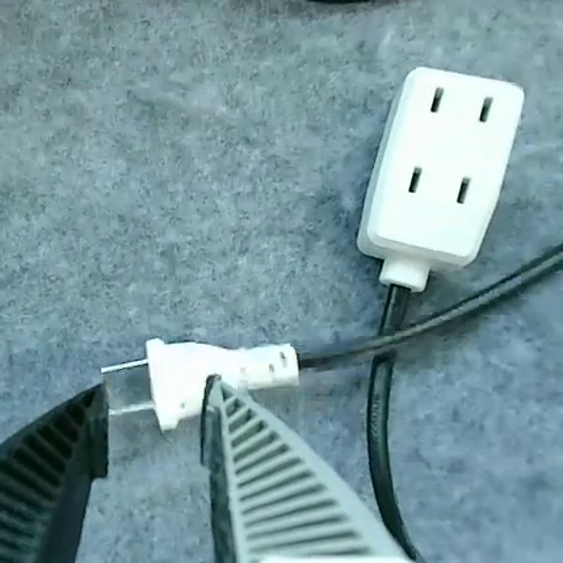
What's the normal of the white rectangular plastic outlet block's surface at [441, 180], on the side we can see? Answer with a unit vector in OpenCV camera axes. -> [-0.03, -0.16, -0.99]
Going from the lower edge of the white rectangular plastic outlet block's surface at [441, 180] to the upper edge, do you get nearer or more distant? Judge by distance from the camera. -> More distant
